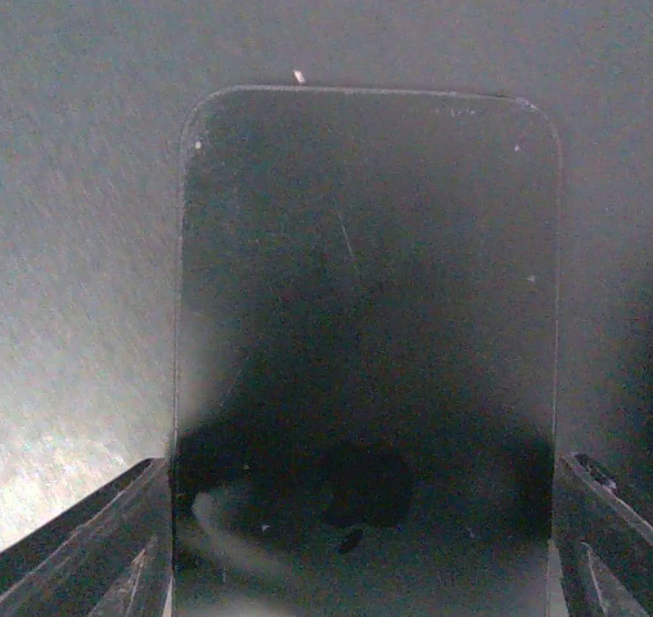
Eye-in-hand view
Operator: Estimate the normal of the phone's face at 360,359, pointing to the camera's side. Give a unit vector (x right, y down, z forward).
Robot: x=0.01, y=-0.01, z=-1.00
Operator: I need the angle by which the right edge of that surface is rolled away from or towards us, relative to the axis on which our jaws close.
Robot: 4° away
